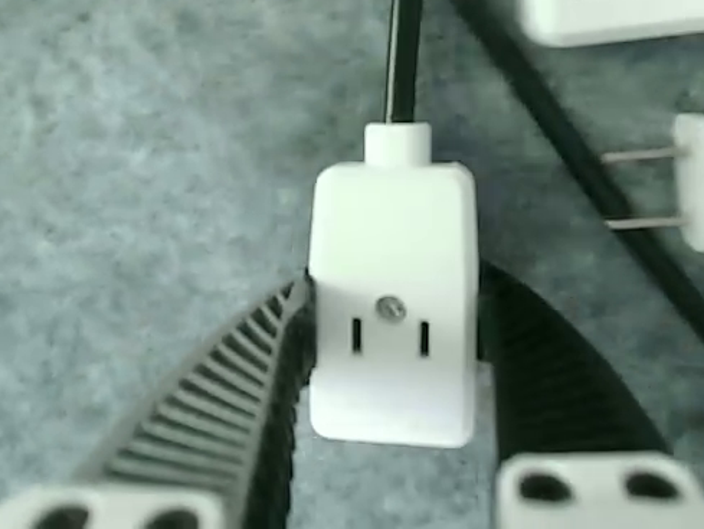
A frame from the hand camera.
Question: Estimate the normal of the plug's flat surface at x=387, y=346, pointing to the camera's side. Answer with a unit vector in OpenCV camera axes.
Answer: x=-0.18, y=0.14, z=-0.97

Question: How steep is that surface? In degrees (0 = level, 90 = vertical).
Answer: 7°

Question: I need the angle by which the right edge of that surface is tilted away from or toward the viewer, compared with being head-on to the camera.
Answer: 8° toward

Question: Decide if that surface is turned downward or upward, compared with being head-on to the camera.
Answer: down

